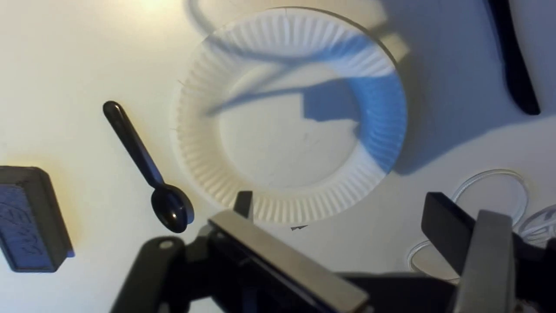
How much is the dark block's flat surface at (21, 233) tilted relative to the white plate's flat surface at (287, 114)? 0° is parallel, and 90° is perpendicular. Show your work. Normal (right, down, forward): (0.01, 0.49, -0.87)
Other normal: (0.04, 0.51, -0.86)
Result: 2°
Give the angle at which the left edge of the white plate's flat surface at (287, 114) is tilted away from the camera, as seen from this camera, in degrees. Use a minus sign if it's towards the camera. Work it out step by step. Normal (right, down, forward): (0.04, 0.51, -0.86)
Result: -4
